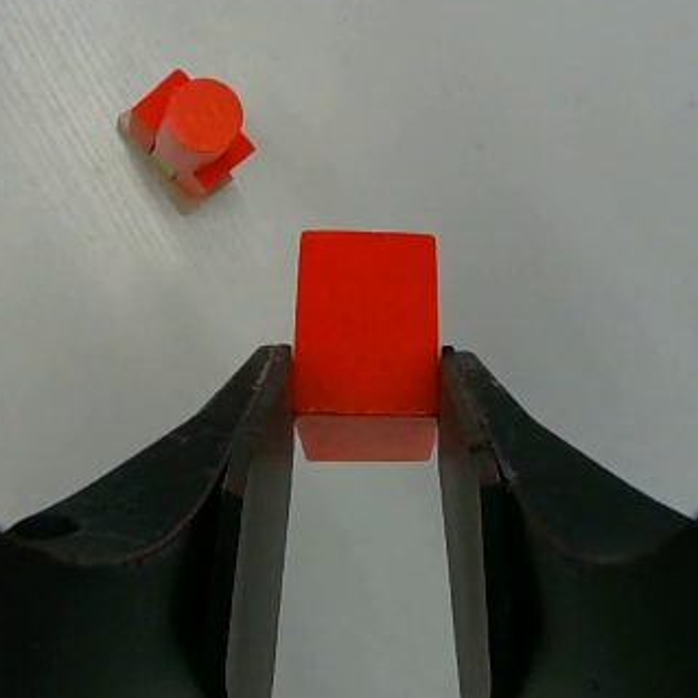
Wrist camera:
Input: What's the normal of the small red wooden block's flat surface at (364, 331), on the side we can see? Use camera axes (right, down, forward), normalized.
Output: [0.04, -0.25, -0.97]
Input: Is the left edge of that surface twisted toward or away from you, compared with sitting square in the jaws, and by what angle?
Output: 5° toward me
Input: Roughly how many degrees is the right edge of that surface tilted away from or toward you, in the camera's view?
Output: 4° away from me
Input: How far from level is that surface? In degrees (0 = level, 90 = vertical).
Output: 24°
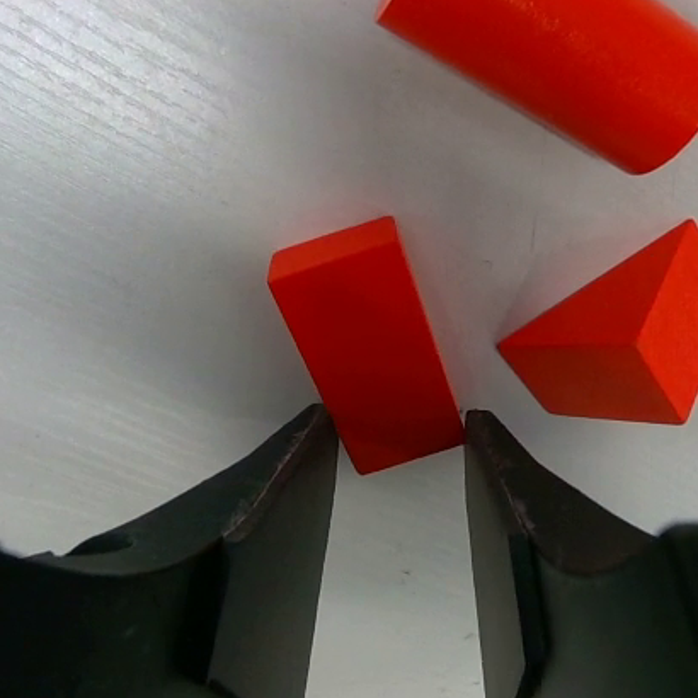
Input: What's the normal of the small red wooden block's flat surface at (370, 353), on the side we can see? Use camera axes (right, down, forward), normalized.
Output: [-0.02, 0.53, -0.85]
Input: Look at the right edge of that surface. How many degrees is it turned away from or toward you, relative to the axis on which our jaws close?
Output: 5° away from me
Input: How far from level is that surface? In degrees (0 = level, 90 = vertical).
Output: 2°
